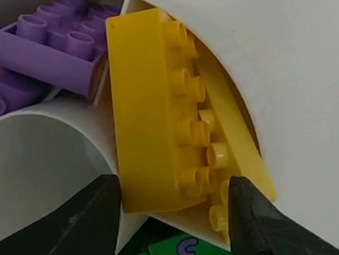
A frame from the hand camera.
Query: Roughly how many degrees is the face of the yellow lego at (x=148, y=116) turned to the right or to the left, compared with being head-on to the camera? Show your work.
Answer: Normal (right, down, forward): x=-0.24, y=-0.01, z=-0.97
Result: Left by 16°.
